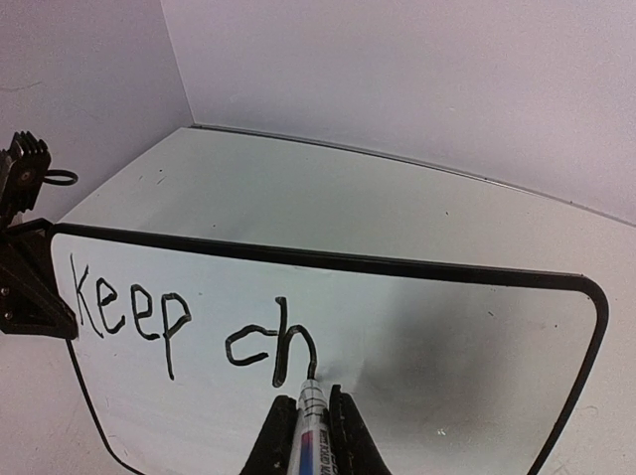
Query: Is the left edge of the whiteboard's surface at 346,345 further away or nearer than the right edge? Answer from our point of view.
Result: Further away.
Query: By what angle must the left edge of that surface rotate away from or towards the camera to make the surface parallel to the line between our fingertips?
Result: Turn it 16° towards the camera.
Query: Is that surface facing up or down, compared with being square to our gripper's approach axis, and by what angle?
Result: 13° up.
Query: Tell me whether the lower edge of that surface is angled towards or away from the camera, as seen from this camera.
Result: Away.
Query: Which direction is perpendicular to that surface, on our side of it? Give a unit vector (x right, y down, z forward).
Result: (-0.25, 0.23, -0.94)
